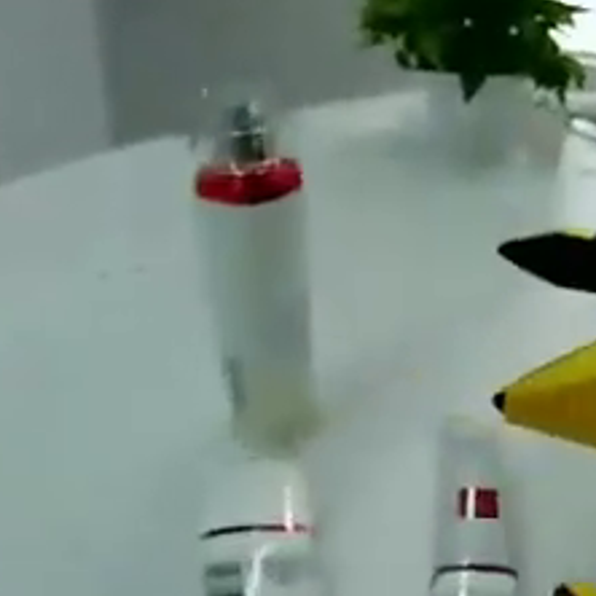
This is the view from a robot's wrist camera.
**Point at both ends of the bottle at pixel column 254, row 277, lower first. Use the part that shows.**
column 272, row 451 and column 235, row 104

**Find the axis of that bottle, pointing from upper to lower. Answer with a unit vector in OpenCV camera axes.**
(0.06, 0.92, 0.39)

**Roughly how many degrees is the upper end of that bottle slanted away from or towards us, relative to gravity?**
away by 3 deg

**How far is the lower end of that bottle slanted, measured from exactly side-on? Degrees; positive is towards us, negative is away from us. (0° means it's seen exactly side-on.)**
-23

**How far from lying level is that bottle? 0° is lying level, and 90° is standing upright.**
87 deg

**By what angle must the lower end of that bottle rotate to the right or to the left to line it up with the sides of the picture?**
turn it left by 6 deg

